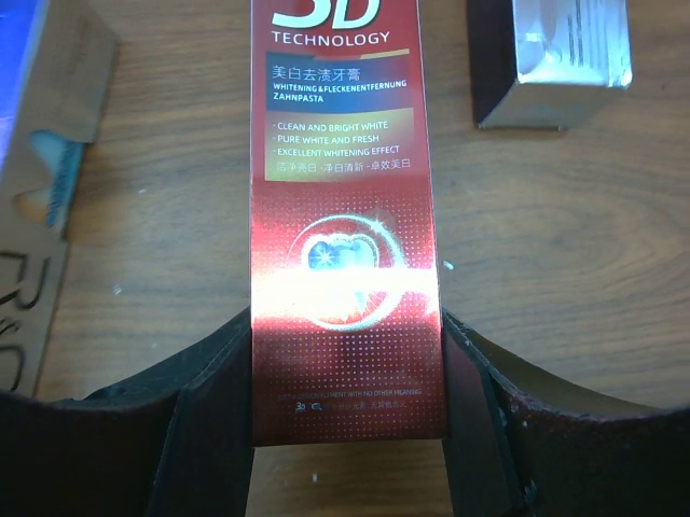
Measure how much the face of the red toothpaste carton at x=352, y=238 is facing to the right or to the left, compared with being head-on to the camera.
Right by 1°.
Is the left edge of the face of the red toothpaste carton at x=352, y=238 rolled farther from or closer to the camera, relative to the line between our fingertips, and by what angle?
Closer by 2°.
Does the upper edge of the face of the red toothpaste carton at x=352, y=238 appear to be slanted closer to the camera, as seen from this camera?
No.
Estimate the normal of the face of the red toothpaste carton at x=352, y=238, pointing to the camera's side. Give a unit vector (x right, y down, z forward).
(0.01, -0.18, -0.98)
